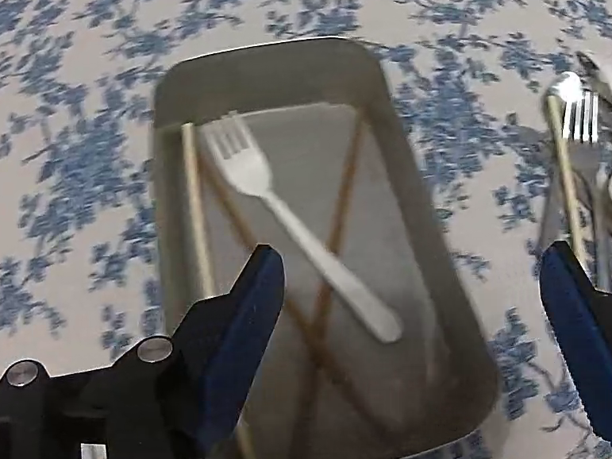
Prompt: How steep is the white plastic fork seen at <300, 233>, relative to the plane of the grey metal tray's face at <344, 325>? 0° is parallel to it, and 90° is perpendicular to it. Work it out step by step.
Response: Ends: upper <210, 121>; lower <398, 339>
Axis, lower to upper (right, down, forward): [-0.62, -0.71, 0.33]
Other normal: [-0.03, -0.41, -0.91]
Result: 1°

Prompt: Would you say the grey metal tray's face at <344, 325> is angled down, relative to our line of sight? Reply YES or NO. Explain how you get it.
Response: Normal (right, down, forward): [-0.03, -0.41, -0.91]
Result: NO

